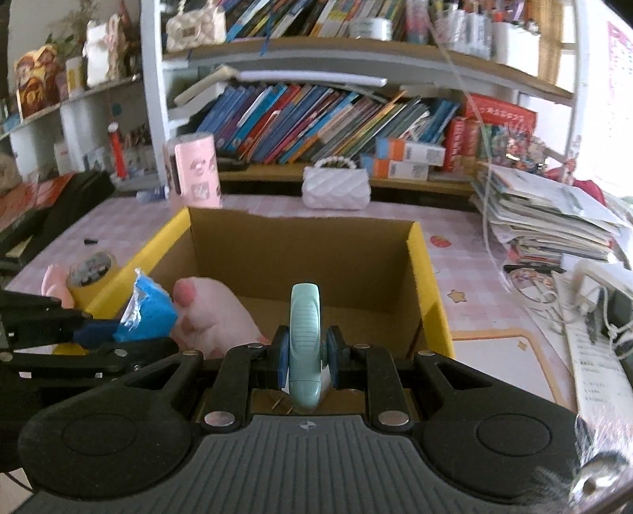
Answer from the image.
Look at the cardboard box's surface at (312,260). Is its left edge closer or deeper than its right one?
Deeper
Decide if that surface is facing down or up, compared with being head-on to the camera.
Down
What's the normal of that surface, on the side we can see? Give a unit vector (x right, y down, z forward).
[-0.13, 0.55, -0.83]
